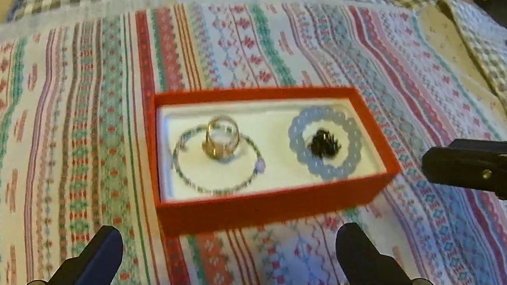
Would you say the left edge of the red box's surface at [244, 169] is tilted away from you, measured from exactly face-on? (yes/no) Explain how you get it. Normal (right, down, forward): [0.18, -0.52, -0.84]
Result: No
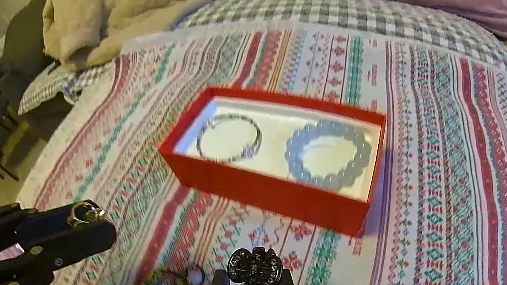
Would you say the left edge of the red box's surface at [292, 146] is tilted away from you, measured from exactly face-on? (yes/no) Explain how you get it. Normal (right, down, forward): [-0.24, -0.61, -0.76]
Result: Yes
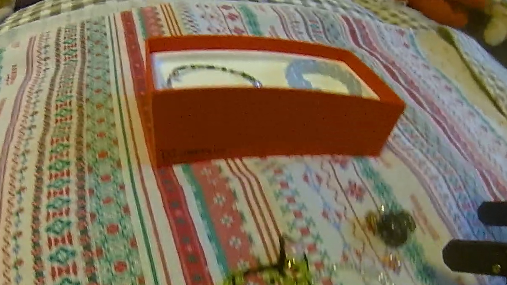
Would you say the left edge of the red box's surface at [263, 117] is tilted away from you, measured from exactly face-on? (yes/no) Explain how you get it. Normal (right, down, forward): [0.27, 0.60, -0.75]
Result: No
